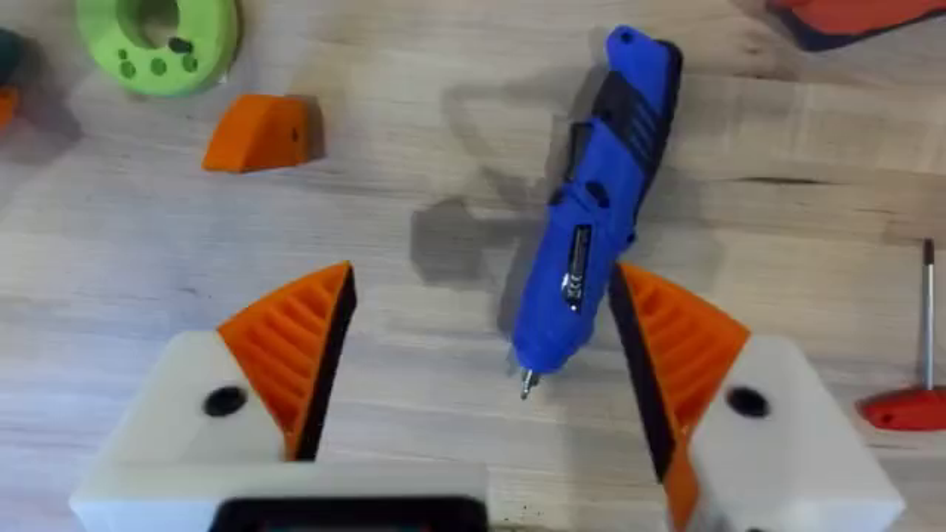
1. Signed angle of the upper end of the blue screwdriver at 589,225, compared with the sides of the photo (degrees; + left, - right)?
-21
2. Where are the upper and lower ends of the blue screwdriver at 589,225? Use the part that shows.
660,35 and 524,399
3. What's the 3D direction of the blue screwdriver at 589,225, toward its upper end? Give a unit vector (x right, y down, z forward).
x=0.31, y=-0.93, z=-0.20
